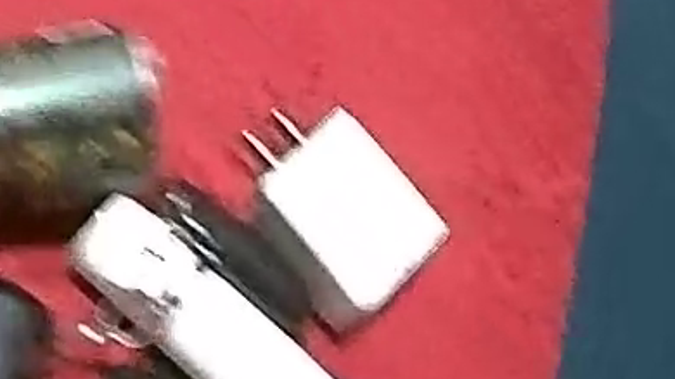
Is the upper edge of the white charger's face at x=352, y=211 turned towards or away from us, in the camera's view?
Away.
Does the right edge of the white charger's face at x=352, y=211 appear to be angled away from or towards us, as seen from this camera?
Away.
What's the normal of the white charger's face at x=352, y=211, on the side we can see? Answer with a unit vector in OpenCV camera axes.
[0.37, -0.35, -0.86]
